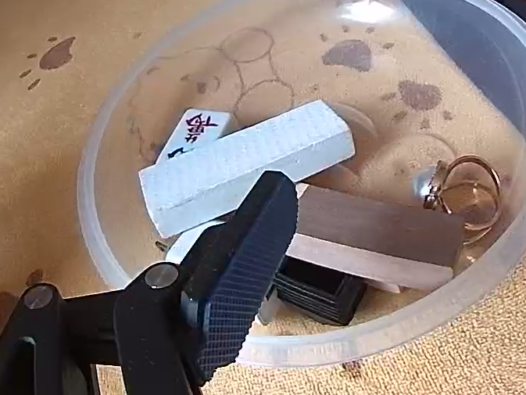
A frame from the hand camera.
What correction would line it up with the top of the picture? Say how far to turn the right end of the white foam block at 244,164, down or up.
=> turn it down by 24°
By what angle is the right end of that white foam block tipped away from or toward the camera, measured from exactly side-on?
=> away from the camera by 7°
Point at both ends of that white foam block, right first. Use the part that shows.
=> 344,118 and 146,209
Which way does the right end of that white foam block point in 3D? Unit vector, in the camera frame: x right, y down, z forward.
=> [0.89, -0.44, 0.12]
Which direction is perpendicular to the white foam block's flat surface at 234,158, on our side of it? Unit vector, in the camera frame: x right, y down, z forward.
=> [-0.23, -0.69, -0.69]
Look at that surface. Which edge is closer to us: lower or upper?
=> the lower edge
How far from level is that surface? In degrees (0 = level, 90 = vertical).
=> 9°
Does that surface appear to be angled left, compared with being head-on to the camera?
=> yes
